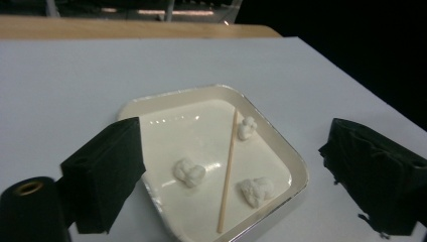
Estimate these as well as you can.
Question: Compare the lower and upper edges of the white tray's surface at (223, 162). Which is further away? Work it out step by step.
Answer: Normal (right, down, forward): [0.28, -0.67, -0.69]
Result: Upper

